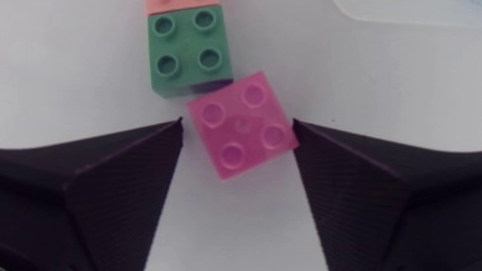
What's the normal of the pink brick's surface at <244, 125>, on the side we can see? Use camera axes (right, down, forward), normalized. [0.00, 0.08, -1.00]
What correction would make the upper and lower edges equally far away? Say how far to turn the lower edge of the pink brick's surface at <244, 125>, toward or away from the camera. turn it 2 degrees toward the camera
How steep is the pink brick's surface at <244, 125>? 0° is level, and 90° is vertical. 6 degrees
